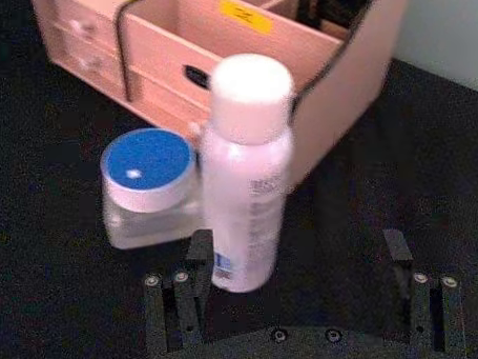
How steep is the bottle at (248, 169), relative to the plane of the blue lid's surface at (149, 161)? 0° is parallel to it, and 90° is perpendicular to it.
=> 85 deg
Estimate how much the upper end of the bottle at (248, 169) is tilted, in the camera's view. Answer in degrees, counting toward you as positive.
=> 46
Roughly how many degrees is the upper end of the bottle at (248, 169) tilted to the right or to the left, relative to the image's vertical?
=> 2 deg right
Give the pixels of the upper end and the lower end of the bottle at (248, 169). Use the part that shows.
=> (251, 54) and (244, 292)
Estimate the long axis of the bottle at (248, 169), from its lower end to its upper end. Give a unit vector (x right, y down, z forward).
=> [0.00, -0.73, -0.68]
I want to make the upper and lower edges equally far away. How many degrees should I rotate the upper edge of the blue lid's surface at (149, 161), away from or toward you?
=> Turn it 45 deg toward me
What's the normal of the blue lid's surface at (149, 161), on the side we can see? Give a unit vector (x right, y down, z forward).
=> [0.02, -0.68, -0.74]
